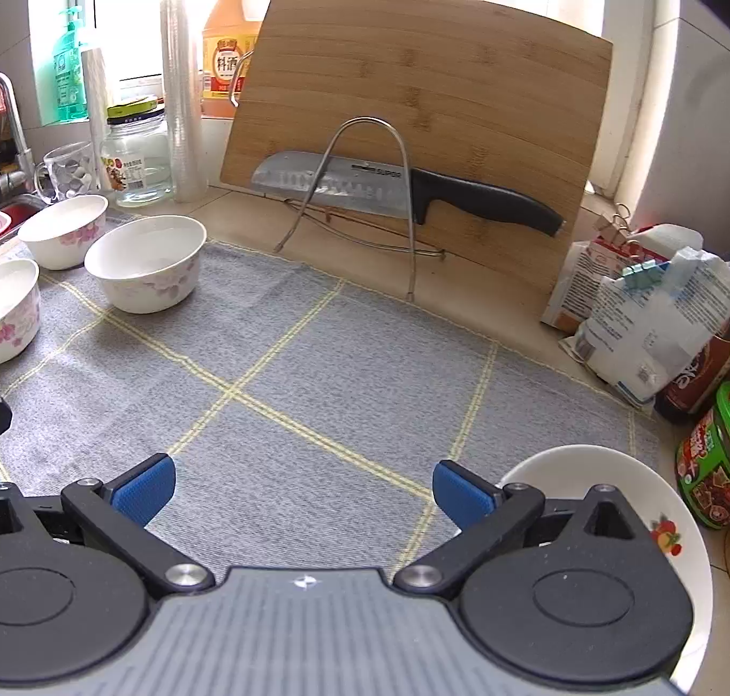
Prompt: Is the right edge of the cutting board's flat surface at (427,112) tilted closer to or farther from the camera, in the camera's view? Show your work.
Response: Normal (right, down, forward): (-0.35, 0.25, -0.90)
Result: Closer to the camera

